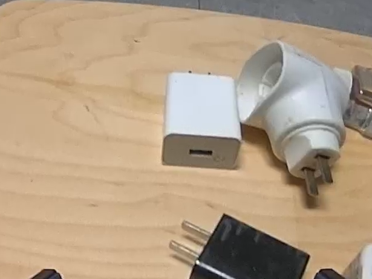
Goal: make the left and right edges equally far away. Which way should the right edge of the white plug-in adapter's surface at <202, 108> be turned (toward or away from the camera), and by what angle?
turn it toward the camera by 4°
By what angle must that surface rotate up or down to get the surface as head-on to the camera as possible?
turn it down by 46°
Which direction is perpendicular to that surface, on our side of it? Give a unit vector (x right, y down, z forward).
x=0.02, y=-0.66, z=-0.75
